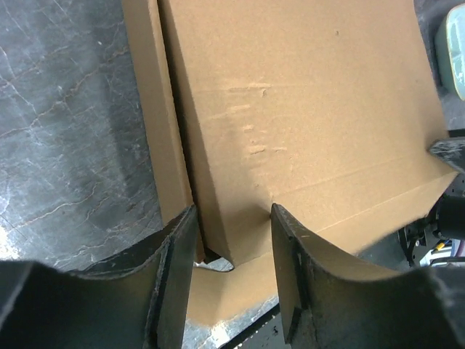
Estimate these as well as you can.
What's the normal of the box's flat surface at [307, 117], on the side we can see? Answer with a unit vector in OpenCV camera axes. [0.48, -0.13, -0.87]
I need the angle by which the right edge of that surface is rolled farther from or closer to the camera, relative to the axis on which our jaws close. 30° farther
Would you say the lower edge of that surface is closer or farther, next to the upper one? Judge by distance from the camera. Closer
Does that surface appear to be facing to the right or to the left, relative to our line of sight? Right
